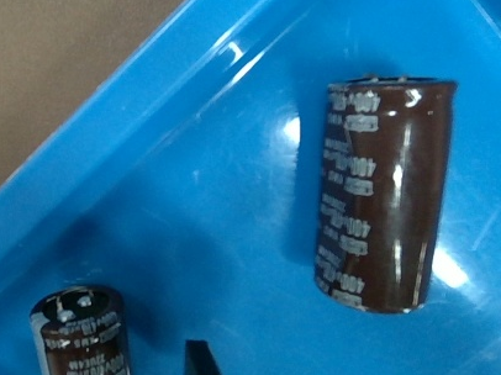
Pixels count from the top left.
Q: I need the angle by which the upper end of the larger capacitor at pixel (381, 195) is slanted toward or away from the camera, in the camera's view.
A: toward the camera by 15°
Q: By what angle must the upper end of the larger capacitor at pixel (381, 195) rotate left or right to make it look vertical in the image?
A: turn it left by 3°
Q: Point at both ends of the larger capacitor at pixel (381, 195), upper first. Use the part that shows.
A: (387, 76) and (374, 312)
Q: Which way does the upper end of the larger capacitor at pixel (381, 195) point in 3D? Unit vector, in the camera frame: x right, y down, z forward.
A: (-0.02, -0.97, -0.24)
